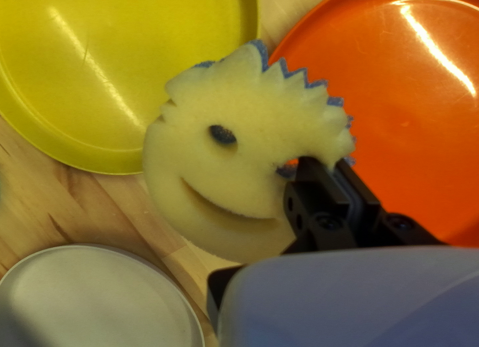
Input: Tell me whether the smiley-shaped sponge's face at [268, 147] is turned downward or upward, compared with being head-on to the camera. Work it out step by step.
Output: Normal (right, down, forward): [-0.16, 0.47, -0.87]
Result: Down
